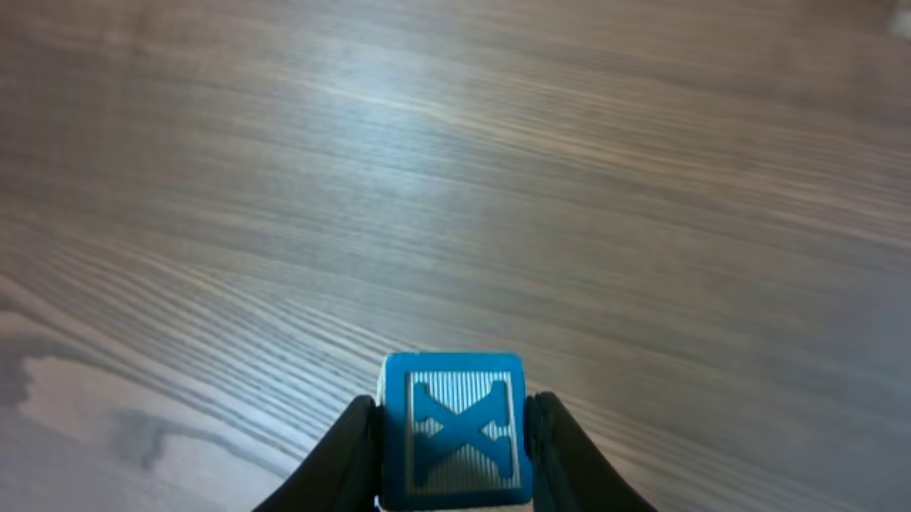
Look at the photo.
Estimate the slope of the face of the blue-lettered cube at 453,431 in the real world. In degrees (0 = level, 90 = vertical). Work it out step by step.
Normal (right, down, forward): [0.12, -0.43, -0.89]
Up: [-0.23, 0.06, -0.97]
Result: 35 degrees
